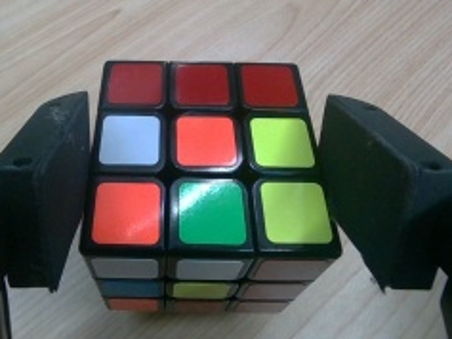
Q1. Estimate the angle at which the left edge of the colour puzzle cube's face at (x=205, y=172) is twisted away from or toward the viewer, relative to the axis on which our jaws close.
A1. 1° toward

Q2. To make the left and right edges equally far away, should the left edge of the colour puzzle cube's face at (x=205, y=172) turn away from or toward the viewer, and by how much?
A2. turn it 6° away from the viewer

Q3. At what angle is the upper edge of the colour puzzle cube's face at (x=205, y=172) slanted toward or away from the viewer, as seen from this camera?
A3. 25° away

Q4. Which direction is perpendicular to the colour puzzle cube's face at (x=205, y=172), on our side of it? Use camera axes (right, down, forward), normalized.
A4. x=0.14, y=-0.43, z=-0.89

